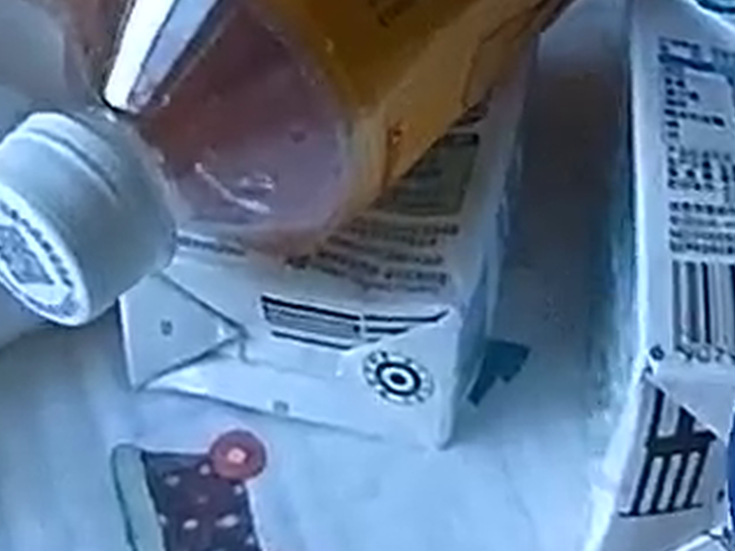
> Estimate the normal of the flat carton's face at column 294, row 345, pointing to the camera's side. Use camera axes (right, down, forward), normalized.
[-0.23, 0.68, -0.70]
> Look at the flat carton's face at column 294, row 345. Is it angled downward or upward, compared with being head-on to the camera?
down
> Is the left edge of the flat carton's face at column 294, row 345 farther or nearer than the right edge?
farther
